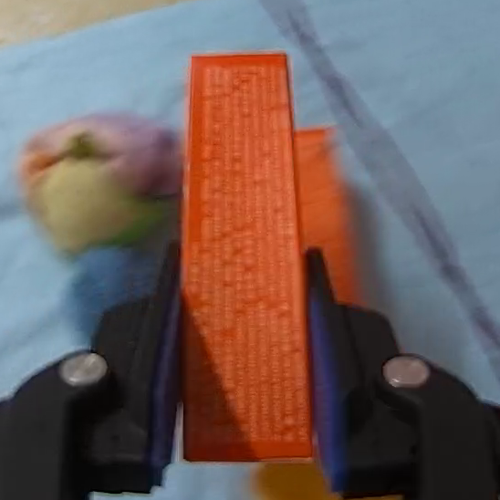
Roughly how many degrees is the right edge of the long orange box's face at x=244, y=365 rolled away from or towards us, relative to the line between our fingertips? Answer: towards by 2 degrees
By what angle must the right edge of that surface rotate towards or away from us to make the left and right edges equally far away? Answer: turn it away from us by 1 degree
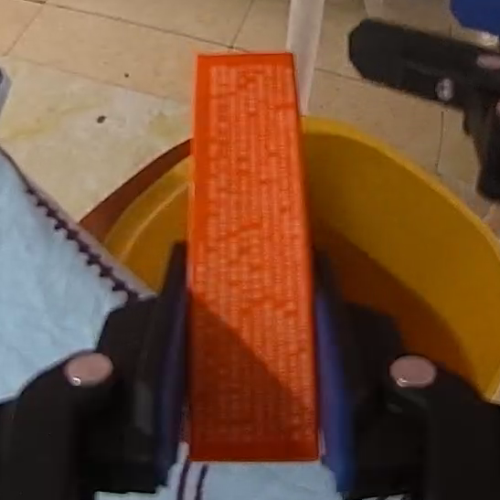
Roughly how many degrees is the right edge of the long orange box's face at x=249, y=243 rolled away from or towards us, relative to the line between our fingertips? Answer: 0 degrees
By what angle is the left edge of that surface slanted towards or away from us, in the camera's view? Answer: 0 degrees
